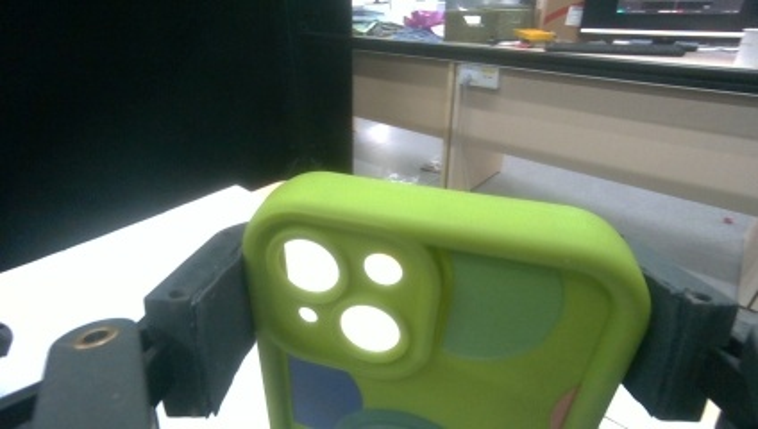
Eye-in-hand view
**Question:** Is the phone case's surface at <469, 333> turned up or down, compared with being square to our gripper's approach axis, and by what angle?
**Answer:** Down by 4°

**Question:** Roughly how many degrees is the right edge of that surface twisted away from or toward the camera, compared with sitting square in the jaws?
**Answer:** Toward by 12°

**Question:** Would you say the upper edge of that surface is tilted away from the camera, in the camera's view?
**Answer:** Nope

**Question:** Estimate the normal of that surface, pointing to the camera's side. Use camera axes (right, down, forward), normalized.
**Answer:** [-0.20, 0.37, -0.91]

